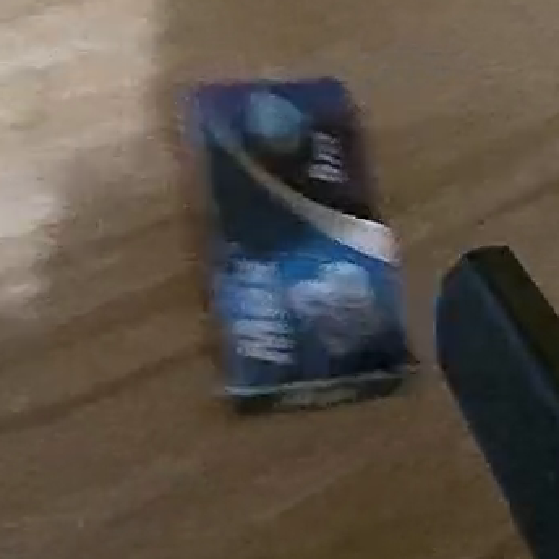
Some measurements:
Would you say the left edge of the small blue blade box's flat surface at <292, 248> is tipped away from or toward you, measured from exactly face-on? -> Toward
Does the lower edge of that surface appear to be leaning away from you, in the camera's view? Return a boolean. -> False
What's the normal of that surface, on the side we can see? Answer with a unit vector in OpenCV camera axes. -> x=0.30, y=-0.34, z=-0.89
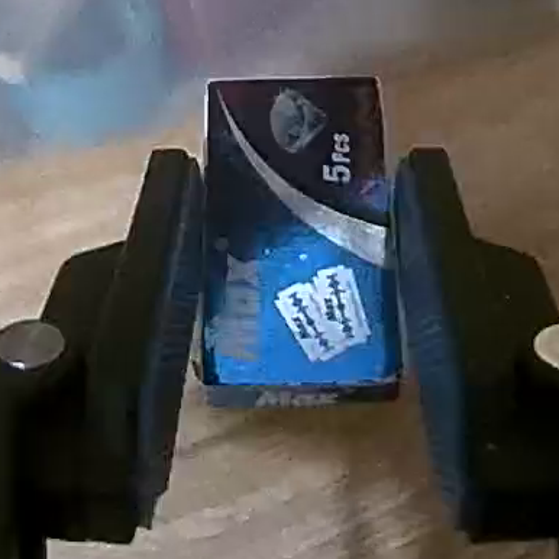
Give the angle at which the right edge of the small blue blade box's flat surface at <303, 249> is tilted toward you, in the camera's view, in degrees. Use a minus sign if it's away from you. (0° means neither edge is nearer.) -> -2
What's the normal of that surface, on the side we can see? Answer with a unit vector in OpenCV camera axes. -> x=0.01, y=-0.27, z=-0.96
